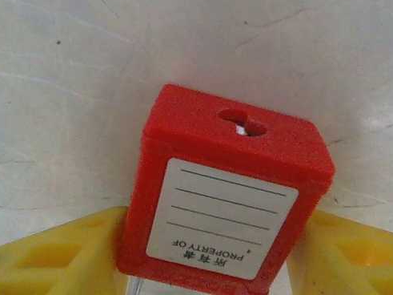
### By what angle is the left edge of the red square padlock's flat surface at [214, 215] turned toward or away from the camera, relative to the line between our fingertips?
4 deg away

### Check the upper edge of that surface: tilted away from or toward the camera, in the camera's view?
Toward

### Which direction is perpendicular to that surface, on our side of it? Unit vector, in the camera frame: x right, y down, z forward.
[-0.10, 0.54, -0.83]

